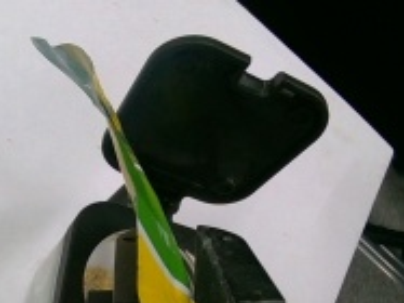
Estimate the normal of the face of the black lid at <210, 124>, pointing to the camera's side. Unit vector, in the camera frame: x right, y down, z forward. x=-0.01, y=0.74, z=-0.68
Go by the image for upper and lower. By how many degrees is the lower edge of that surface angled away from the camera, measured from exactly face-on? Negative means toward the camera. 44
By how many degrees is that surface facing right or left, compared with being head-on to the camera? right by 1°
